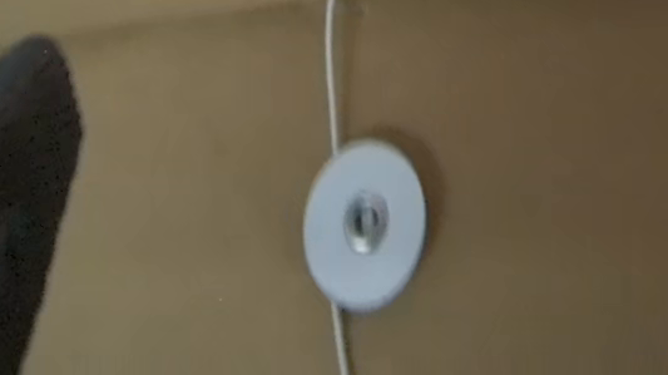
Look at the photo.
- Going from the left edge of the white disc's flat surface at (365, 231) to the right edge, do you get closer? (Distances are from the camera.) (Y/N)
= Y
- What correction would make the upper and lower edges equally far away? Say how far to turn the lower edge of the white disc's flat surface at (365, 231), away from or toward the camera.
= turn it away from the camera by 8 degrees
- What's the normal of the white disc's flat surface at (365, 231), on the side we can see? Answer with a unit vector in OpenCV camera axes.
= [-0.28, -0.16, -0.95]
